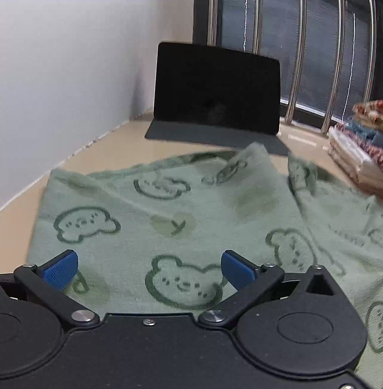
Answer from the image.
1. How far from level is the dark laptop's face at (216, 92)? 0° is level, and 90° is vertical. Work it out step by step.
Normal (right, down, forward): [0.04, 0.29, -0.96]
Up: [0.13, -0.81, -0.57]
Result: 72 degrees
